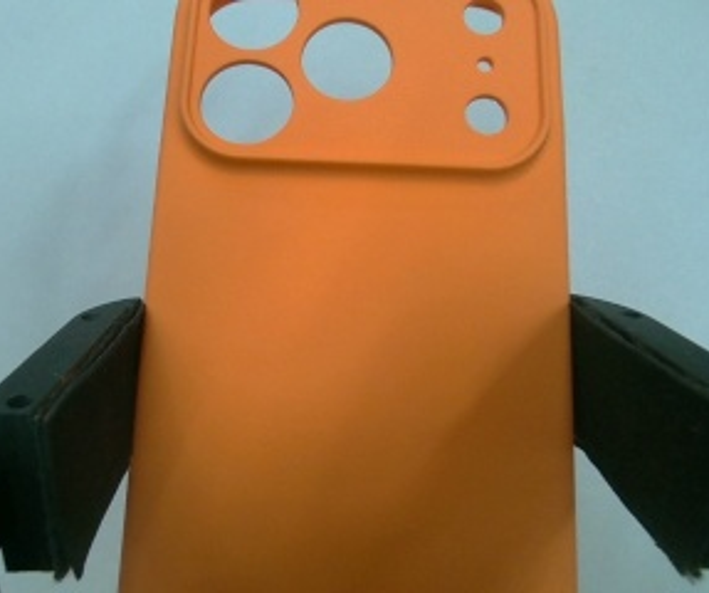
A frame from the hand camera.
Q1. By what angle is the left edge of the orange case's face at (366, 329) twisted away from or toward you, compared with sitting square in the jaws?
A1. 0 degrees

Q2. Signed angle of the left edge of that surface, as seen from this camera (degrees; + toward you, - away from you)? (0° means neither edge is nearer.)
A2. 7

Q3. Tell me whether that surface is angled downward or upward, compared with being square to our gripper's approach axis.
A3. up

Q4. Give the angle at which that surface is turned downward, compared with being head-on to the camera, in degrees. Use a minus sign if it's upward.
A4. -5

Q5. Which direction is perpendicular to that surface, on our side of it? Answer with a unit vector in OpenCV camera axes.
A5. (0.10, -0.15, -0.98)

